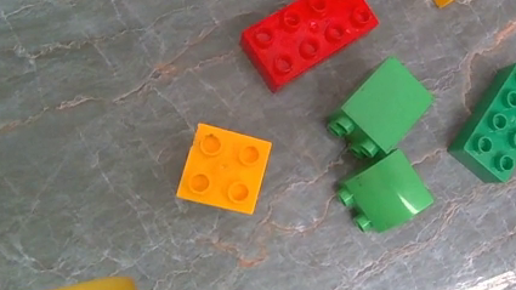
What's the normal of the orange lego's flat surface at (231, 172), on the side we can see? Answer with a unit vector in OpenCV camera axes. [0.07, -0.05, -1.00]
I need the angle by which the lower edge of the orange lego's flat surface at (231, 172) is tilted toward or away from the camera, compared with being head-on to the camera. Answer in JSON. {"direction": "none", "degrees": 0}
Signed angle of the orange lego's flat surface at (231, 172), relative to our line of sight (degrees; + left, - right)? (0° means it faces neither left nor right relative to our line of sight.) -1
